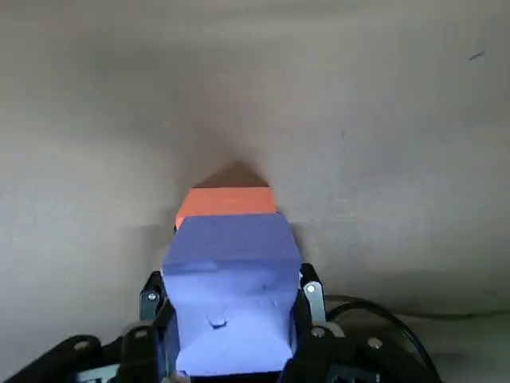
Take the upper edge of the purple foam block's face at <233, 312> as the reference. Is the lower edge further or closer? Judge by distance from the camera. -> Further.
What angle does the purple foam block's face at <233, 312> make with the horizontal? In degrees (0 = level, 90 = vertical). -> 4 degrees.
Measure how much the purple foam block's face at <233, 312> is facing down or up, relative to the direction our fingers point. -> 9 degrees down.
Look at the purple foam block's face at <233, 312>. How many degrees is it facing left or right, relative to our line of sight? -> 0 degrees.
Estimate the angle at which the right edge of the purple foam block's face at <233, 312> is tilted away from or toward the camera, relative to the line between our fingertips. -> 4 degrees away from the camera.
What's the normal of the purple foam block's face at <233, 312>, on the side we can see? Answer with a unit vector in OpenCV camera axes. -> (0.06, 0.26, -0.96)
